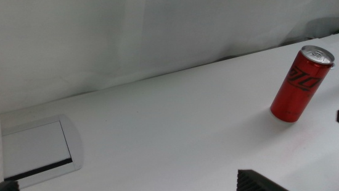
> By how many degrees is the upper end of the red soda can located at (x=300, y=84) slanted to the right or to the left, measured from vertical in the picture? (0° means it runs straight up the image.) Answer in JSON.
{"direction": "right", "degrees": 29}
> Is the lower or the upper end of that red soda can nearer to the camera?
upper
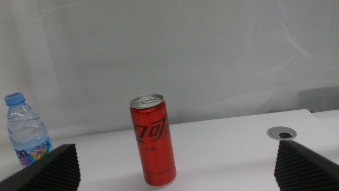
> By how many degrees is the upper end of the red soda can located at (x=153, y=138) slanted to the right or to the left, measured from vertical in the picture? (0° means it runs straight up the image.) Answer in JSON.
{"direction": "left", "degrees": 11}
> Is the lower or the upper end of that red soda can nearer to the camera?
upper
